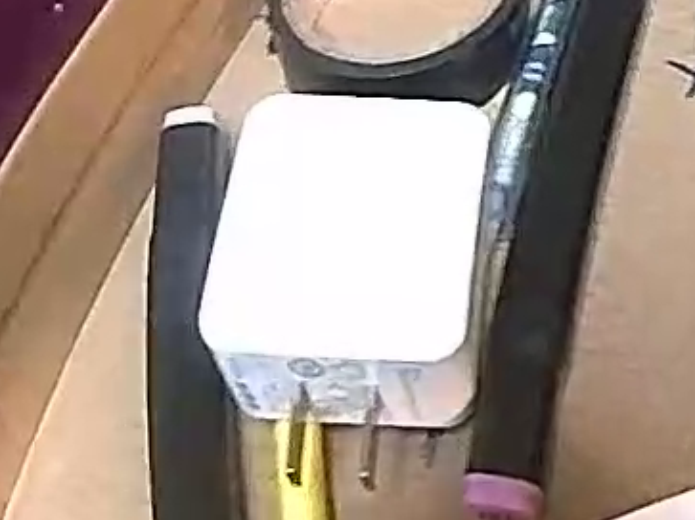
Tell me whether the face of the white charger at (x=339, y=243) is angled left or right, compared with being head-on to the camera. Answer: Left.
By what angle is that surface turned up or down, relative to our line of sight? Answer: 34 deg up.
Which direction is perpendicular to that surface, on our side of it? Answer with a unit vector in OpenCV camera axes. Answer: [-0.15, -0.54, -0.83]
